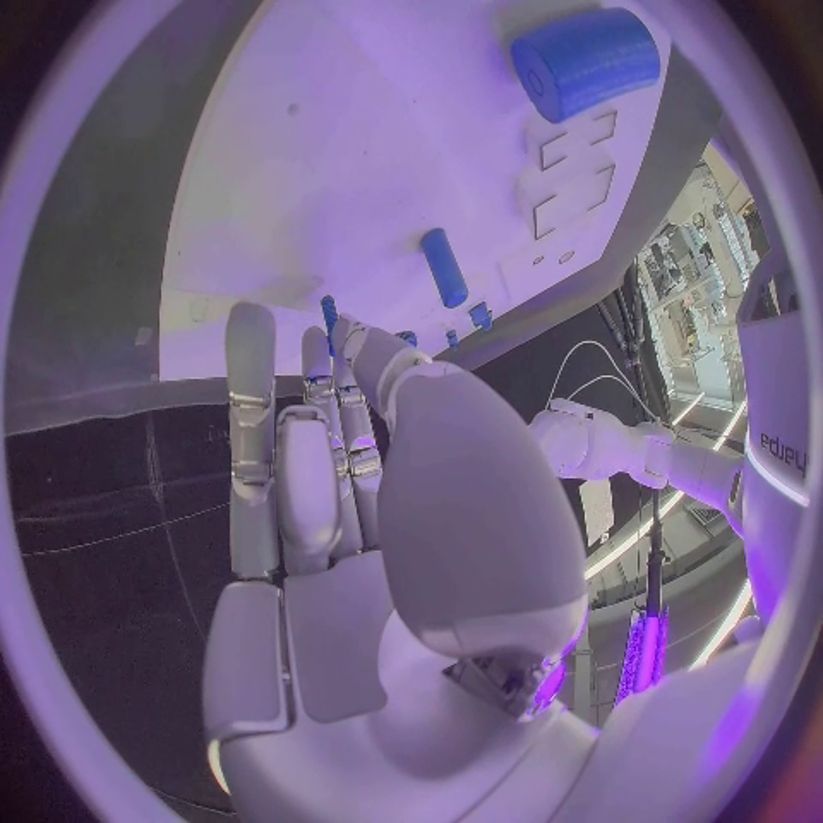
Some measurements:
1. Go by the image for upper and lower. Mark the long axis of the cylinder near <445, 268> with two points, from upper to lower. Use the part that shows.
<429, 232> and <459, 305>
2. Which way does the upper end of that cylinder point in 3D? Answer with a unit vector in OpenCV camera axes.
(-0.35, -0.93, 0.08)
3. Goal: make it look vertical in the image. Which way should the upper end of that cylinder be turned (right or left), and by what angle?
Turn it right by 23°.
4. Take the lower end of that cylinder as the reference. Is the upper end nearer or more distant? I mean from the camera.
More distant.
